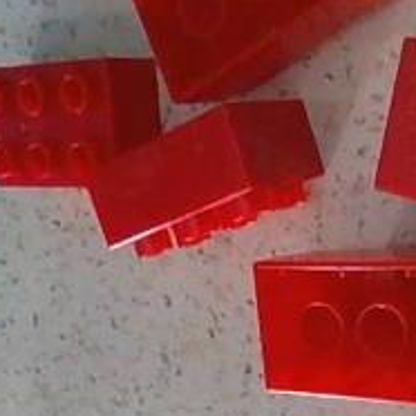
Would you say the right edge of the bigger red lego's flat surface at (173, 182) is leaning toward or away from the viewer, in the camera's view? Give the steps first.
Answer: Normal (right, down, forward): x=-0.60, y=0.10, z=-0.79
Result: toward
